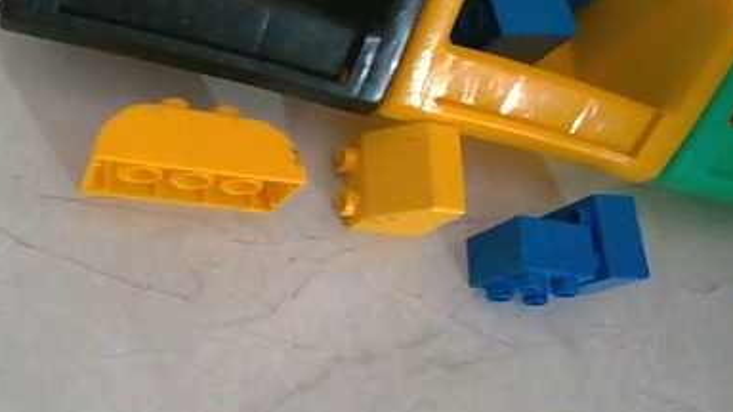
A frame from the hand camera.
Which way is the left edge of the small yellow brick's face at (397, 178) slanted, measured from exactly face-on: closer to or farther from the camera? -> Farther from the camera.
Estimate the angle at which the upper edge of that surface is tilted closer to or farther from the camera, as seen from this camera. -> Farther from the camera by 19 degrees.
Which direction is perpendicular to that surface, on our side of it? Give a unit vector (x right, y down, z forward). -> x=-0.32, y=-0.27, z=-0.91
